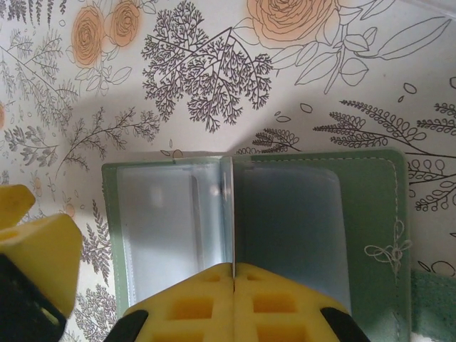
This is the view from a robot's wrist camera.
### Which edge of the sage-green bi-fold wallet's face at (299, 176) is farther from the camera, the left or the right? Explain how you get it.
Normal (right, down, forward): (-0.55, 0.08, -0.83)
Result: Left

